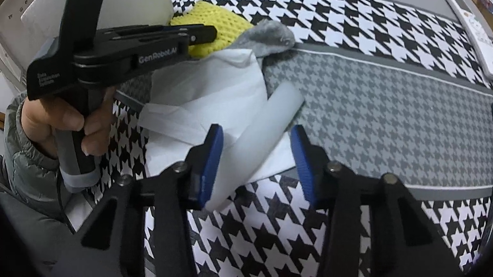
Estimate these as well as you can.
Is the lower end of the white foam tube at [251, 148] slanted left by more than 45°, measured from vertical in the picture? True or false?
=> false
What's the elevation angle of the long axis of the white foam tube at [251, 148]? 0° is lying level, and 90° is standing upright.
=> 0°
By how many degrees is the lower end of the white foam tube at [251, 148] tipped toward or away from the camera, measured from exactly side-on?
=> toward the camera by 8°
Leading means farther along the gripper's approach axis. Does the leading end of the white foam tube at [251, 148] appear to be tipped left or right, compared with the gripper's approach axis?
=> right
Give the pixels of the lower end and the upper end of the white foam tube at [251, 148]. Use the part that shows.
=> [205, 208] and [294, 85]
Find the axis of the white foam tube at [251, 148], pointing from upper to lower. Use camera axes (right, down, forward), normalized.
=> (-0.58, 0.81, -0.14)
